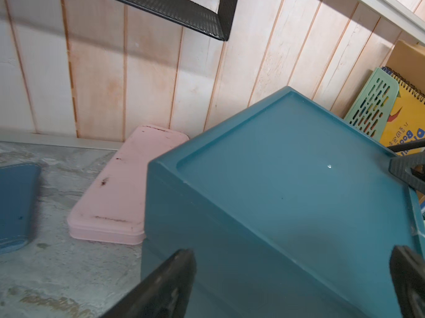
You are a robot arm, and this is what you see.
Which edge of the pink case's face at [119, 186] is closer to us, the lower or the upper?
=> Lower.
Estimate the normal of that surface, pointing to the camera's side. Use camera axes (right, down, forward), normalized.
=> x=0.17, y=-0.69, z=-0.70
